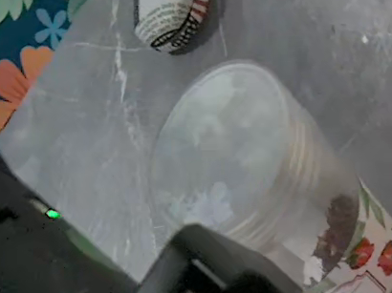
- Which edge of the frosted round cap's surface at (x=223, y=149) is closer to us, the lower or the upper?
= The lower edge
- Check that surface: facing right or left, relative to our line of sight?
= Left
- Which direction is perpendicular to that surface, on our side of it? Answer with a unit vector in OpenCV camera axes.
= x=-0.62, y=-0.44, z=-0.66
